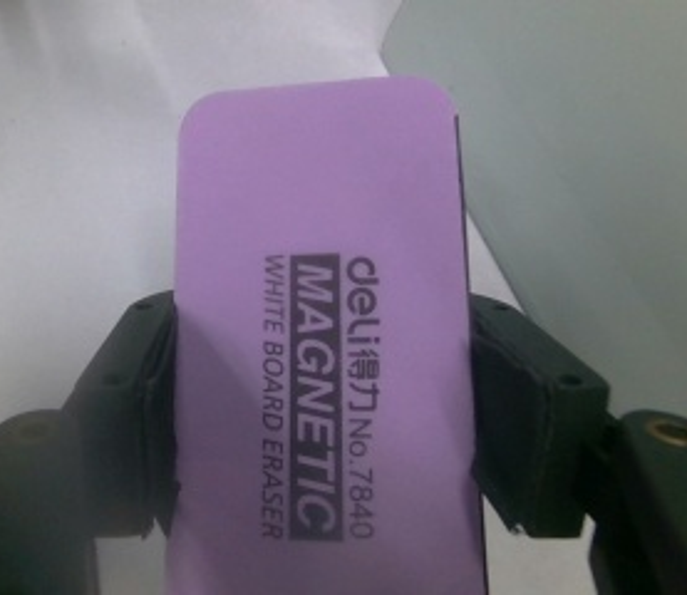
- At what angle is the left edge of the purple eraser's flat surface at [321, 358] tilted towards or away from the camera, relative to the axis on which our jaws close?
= away by 11 degrees
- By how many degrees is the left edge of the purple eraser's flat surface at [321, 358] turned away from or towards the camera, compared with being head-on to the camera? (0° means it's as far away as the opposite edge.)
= away by 5 degrees
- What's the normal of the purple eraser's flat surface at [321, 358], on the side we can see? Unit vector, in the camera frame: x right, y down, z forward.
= x=-0.05, y=-0.22, z=-0.97
